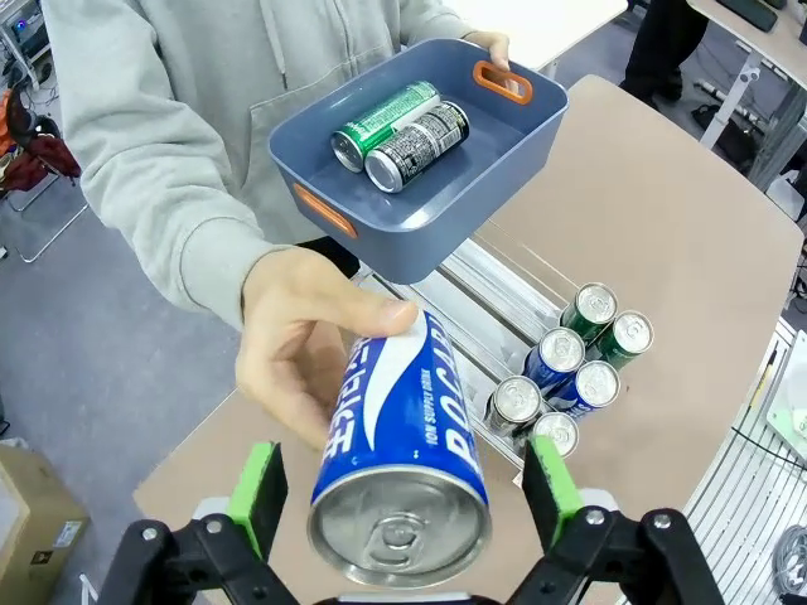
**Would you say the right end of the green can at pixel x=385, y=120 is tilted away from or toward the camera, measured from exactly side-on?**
Away.

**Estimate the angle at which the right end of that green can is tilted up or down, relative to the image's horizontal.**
Up by 34°.

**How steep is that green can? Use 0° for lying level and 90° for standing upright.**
1°.

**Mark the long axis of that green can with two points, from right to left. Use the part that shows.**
x=435, y=88 and x=335, y=155

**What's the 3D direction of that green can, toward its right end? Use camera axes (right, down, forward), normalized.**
(0.71, -0.65, 0.26)

